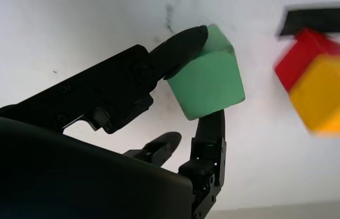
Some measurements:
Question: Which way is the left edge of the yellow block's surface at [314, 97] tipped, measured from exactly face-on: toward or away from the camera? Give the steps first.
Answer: Normal (right, down, forward): x=-0.99, y=-0.06, z=-0.12
Result: away from the camera

